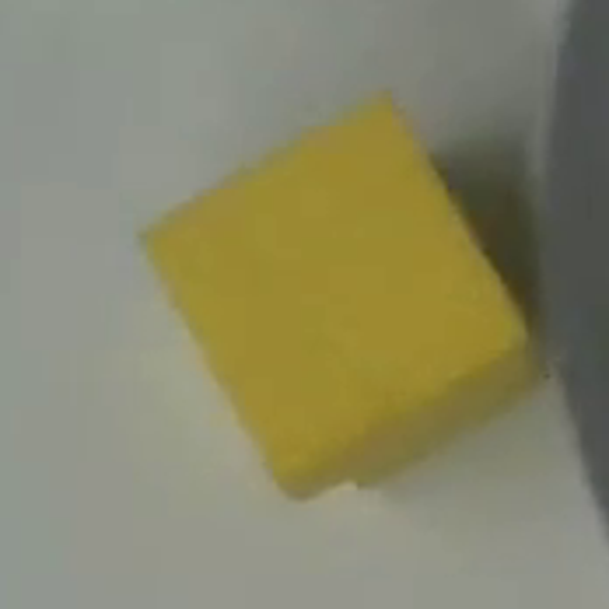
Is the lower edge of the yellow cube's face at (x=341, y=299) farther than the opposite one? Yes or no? no
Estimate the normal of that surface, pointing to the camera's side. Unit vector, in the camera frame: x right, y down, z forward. x=-0.12, y=-0.18, z=-0.98
